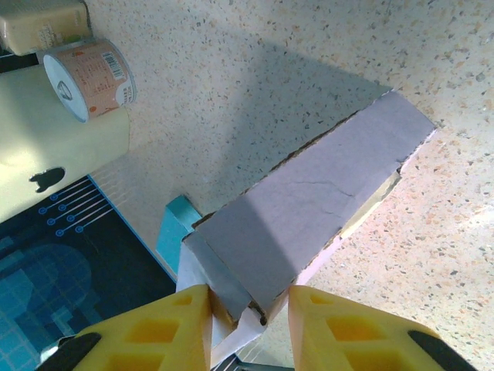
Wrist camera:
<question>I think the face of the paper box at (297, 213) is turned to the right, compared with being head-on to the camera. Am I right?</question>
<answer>Yes.</answer>
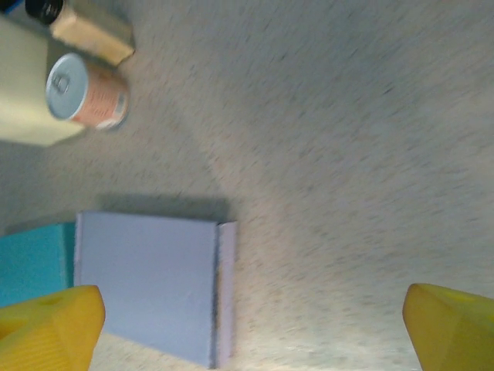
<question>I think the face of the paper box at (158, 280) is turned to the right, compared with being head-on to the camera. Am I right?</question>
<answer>No.</answer>
